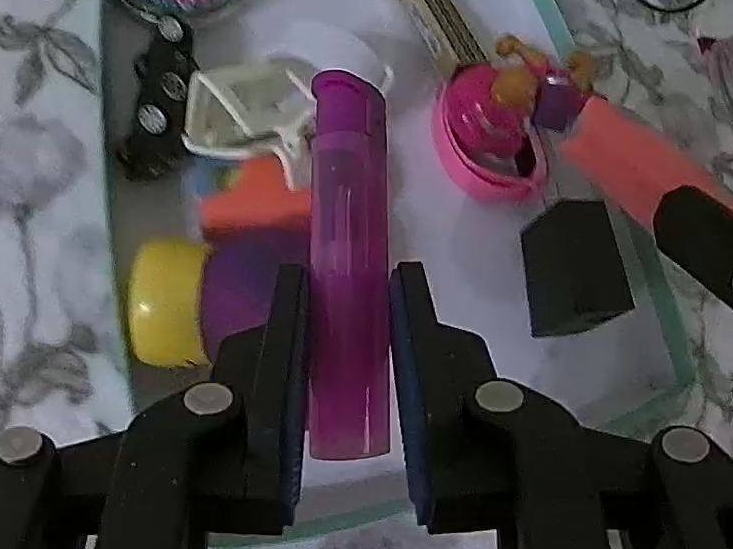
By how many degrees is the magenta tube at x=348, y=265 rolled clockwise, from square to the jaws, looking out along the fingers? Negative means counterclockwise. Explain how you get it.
Ends: upper x=349, y=70; lower x=347, y=459
Axis, lower to upper (right, down, forward): x=0.00, y=-1.00, z=0.05
Fingers: x=-0.05, y=-0.49, z=0.87
Result: 0
